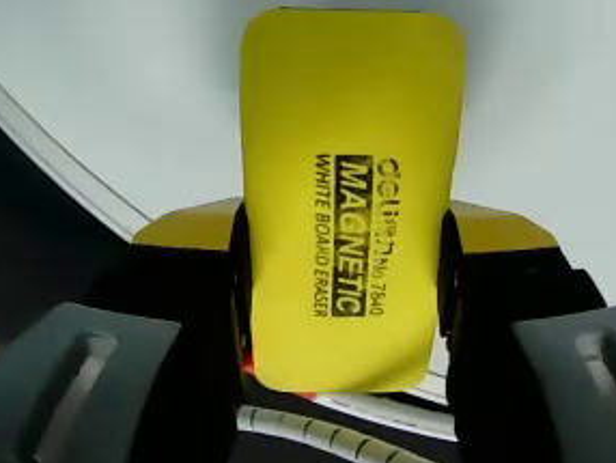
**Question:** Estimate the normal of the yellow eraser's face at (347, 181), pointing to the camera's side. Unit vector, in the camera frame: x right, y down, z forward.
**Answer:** [-0.03, 0.42, -0.91]

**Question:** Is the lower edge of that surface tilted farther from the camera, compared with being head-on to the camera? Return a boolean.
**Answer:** True

